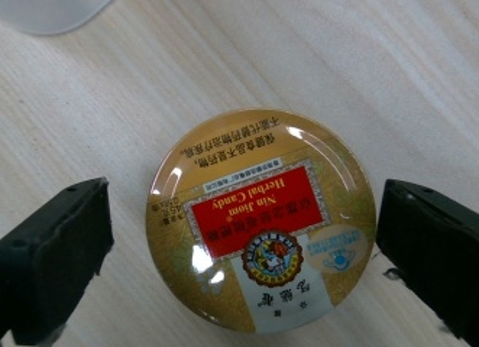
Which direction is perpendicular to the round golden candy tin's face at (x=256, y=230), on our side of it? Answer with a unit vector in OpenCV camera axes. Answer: x=0.02, y=0.07, z=-1.00
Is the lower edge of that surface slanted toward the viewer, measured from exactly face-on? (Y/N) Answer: N
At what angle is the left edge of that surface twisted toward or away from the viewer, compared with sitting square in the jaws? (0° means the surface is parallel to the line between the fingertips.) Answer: 4° away
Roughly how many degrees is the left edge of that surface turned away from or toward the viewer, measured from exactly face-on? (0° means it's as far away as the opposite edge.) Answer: 4° toward
